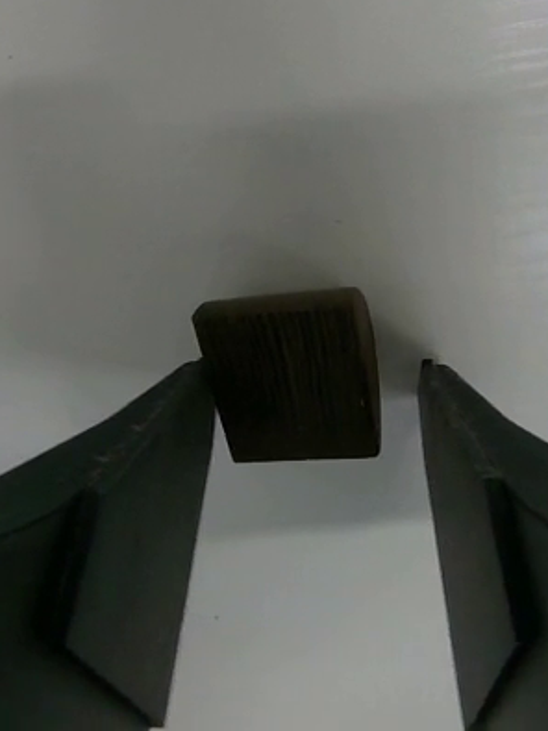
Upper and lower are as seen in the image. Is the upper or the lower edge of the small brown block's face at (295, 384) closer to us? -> The upper edge
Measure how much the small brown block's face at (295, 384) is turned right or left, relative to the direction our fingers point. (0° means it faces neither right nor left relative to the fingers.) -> 5° left
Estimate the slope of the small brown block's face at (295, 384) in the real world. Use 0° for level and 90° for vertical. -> 5°
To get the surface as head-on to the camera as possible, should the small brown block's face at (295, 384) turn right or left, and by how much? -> Turn it 9° right
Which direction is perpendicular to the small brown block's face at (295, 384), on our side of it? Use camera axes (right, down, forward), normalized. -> [-0.16, 0.50, -0.85]
